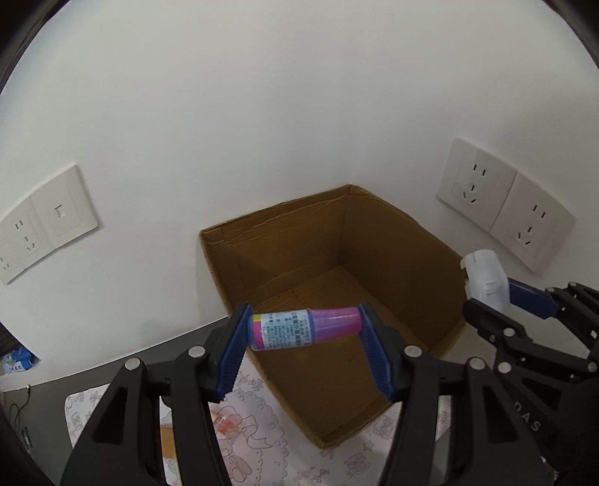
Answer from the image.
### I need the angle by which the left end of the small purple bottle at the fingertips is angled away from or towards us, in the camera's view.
6° towards us

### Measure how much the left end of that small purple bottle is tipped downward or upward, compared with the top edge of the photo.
8° downward

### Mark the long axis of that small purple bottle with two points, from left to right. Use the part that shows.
(247, 335) and (361, 319)

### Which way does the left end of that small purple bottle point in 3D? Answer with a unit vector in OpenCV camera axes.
x=-0.99, y=0.09, z=-0.13

